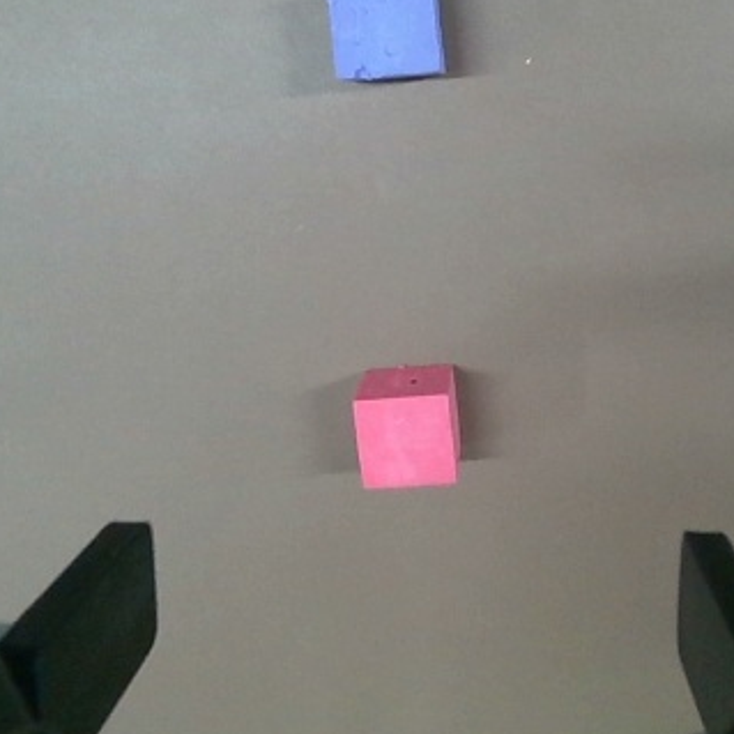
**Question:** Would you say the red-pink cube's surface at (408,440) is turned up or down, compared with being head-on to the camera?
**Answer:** Down

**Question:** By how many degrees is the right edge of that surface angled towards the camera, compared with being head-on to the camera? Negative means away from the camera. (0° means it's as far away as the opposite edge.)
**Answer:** 6

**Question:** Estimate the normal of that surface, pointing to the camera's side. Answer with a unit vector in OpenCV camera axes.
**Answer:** [-0.14, 0.31, -0.94]

